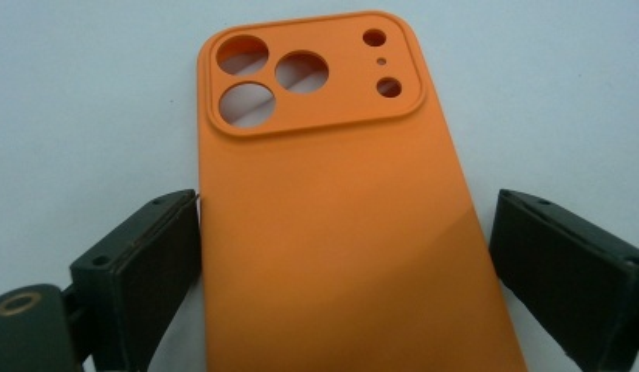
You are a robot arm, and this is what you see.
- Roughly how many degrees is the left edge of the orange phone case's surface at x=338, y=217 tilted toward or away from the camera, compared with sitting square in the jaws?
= 0 degrees
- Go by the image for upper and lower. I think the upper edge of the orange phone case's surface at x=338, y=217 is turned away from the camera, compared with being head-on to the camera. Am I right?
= yes
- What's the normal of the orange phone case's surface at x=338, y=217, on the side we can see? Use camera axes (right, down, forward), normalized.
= [0.03, -0.32, -0.95]
